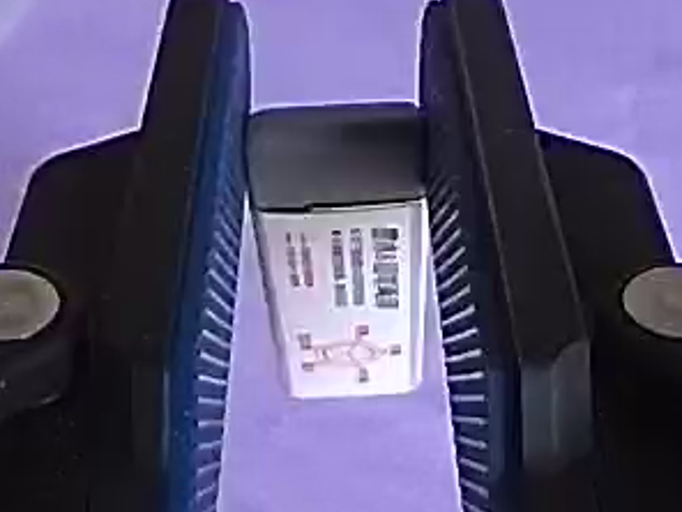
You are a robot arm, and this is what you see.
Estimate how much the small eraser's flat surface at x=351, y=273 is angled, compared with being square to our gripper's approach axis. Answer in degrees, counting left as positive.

-2

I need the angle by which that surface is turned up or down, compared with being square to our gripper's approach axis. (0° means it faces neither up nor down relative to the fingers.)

0 degrees.

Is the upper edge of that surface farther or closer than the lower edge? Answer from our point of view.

Closer.

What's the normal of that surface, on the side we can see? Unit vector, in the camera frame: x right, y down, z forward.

(0.04, 0.63, -0.78)

